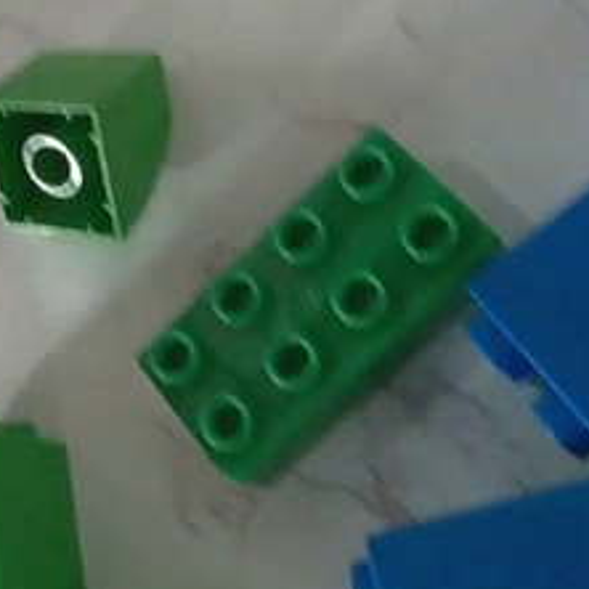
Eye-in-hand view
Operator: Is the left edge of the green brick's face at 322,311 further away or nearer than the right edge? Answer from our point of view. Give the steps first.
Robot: Normal (right, down, forward): [-0.30, -0.16, -0.94]
Result: further away
